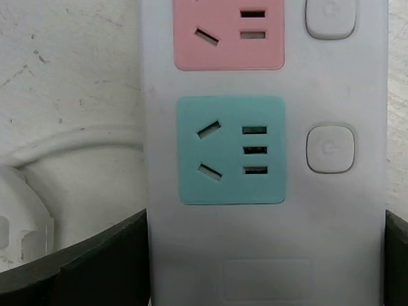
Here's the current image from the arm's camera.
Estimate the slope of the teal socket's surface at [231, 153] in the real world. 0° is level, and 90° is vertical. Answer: 2 degrees
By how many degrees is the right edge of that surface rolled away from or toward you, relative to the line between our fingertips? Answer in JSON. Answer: {"direction": "away", "degrees": 1}
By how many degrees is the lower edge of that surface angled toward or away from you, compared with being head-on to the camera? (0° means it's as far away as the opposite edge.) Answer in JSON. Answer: {"direction": "away", "degrees": 4}
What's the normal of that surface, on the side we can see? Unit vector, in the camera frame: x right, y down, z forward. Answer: x=-0.19, y=0.06, z=-0.98
